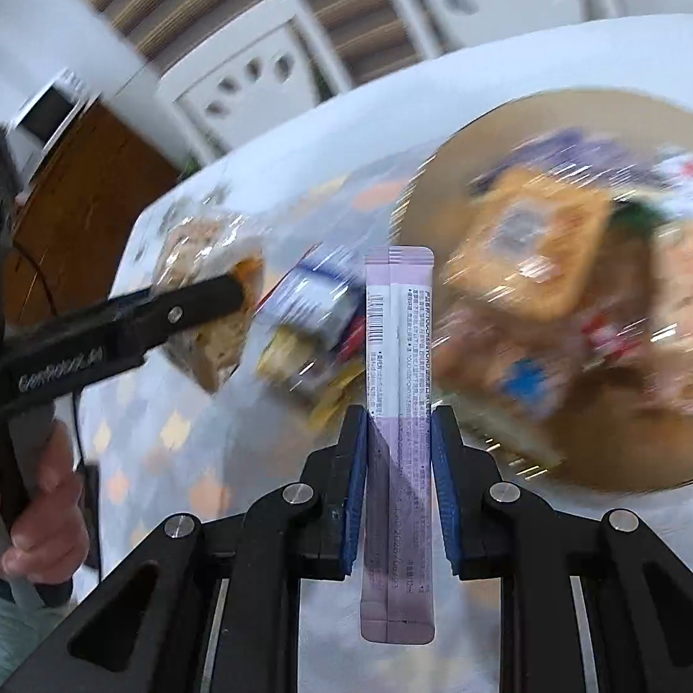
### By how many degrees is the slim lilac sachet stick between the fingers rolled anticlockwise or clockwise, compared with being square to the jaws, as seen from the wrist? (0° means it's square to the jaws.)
1 deg clockwise

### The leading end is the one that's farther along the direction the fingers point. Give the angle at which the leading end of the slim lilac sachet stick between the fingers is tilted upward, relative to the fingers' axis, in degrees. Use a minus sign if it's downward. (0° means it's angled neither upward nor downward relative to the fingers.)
60

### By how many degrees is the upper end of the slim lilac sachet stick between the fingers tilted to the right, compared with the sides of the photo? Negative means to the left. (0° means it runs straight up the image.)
1

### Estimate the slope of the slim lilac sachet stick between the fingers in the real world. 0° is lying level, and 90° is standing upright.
10 deg

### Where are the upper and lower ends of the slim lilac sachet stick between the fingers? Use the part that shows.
(402, 246) and (397, 644)

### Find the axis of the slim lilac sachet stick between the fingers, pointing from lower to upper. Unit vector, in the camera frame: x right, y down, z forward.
x=0.04, y=-0.98, z=0.19

